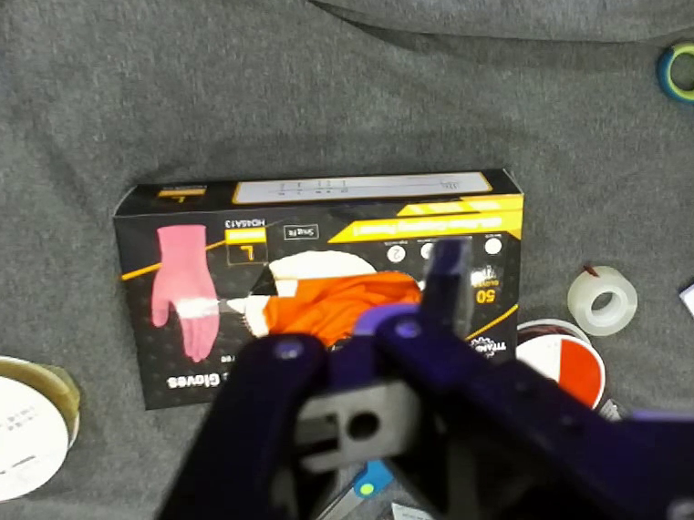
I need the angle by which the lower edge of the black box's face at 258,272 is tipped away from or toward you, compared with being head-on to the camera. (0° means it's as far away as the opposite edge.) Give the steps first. Normal (right, down, forward): [0.03, 0.36, -0.93]
Result: Away by 22°.
